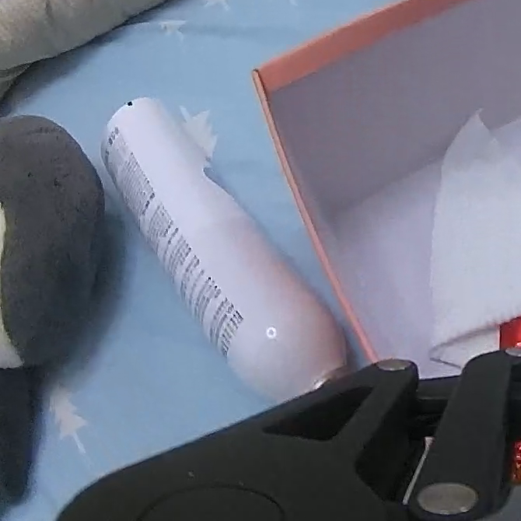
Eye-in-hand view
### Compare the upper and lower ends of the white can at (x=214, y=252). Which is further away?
the upper end

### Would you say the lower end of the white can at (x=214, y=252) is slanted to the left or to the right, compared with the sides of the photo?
to the right

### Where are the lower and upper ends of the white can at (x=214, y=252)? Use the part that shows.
(x=322, y=387) and (x=124, y=104)

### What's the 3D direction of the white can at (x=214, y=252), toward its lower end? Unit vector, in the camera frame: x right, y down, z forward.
x=0.54, y=0.64, z=-0.55

